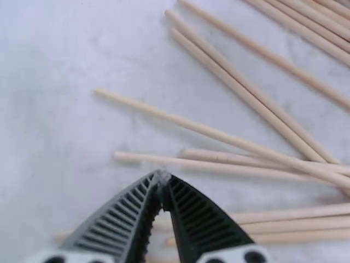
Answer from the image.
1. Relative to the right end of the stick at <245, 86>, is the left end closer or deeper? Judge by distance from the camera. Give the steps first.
Ends: left <167, 9>; right <329, 168>
Axis, right to left (right, down, forward): [-0.64, -0.73, 0.24]
Result: Deeper
